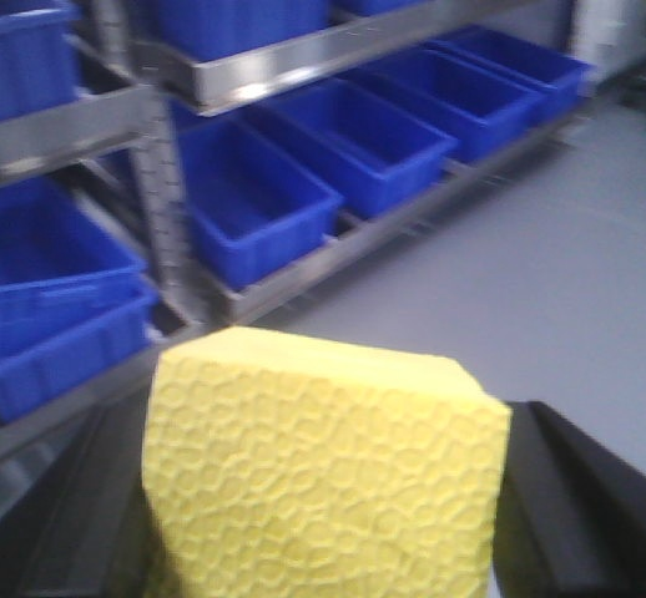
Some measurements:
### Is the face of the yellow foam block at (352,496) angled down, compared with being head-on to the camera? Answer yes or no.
Yes

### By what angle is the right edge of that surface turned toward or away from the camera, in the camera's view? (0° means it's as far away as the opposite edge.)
Away by 3 deg

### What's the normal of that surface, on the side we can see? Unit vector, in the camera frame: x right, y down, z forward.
(0.00, 0.09, -1.00)

